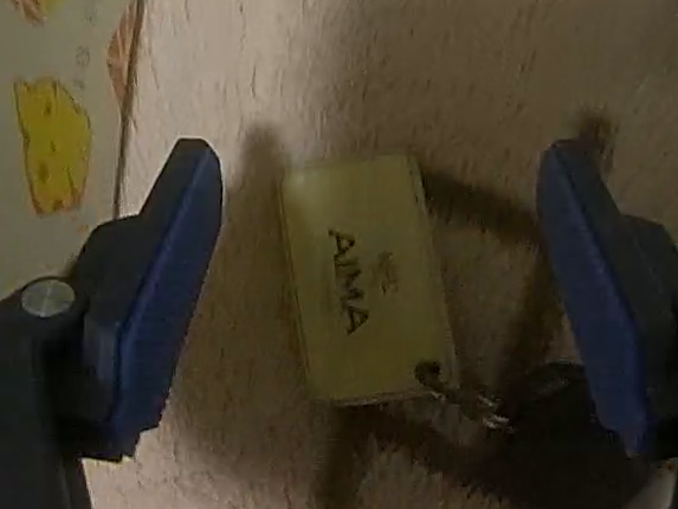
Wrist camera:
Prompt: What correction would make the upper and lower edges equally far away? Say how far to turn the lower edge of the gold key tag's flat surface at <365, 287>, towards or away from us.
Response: turn it 2° away from us

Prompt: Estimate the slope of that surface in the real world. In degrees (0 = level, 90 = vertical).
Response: 3°

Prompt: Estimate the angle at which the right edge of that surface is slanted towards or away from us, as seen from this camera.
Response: 16° towards us

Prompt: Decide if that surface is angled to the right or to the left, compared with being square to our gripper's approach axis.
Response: to the left

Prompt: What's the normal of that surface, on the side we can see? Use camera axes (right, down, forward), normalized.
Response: [-0.31, -0.07, -0.95]

